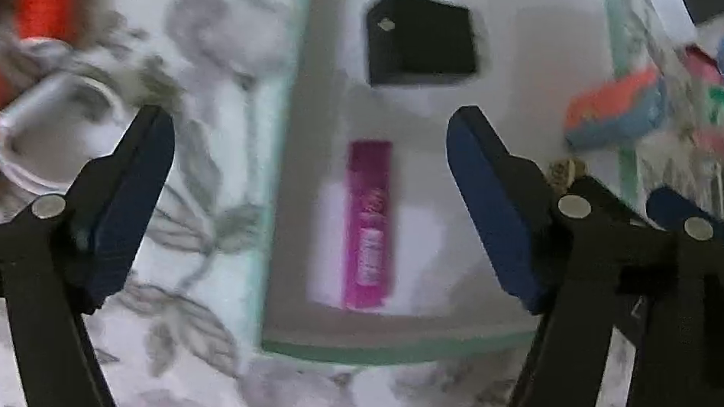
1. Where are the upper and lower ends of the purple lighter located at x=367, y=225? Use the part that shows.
x=366, y=141 and x=367, y=308
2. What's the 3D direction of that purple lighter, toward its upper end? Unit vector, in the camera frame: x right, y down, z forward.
x=-0.02, y=-1.00, z=-0.01
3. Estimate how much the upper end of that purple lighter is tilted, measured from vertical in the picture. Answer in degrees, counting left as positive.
0
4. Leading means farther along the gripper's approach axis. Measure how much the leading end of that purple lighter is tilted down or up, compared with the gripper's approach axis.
49° up.
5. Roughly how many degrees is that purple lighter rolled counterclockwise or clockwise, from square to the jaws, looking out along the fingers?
1° clockwise.
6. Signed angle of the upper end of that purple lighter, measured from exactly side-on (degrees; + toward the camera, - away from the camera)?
3
